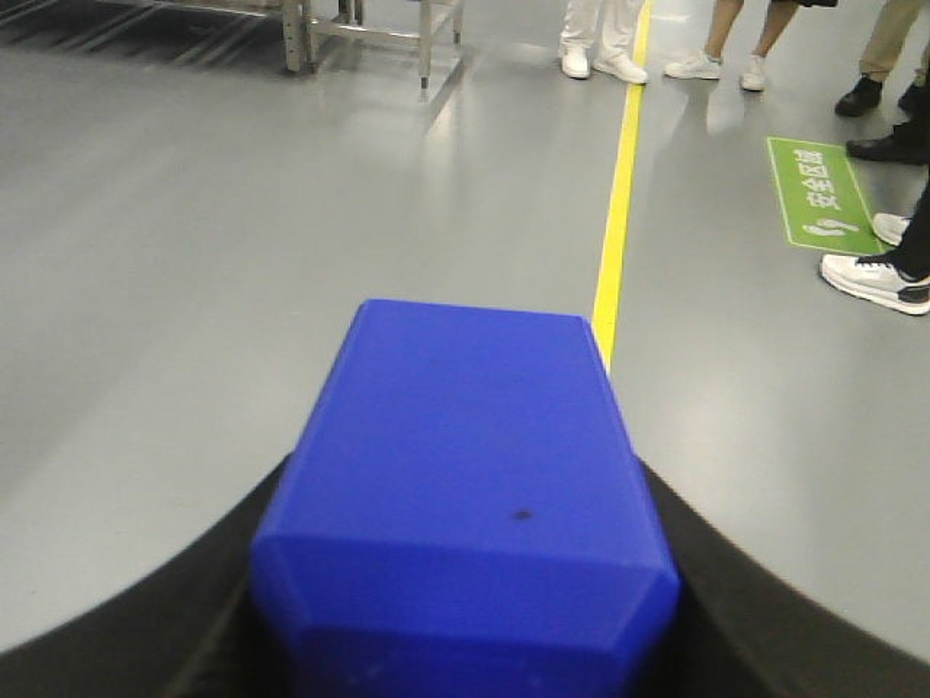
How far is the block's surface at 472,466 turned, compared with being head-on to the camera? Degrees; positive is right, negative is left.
8
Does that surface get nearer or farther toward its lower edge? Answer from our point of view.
Nearer
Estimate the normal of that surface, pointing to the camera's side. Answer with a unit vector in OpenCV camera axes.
(0.08, -0.87, -0.49)
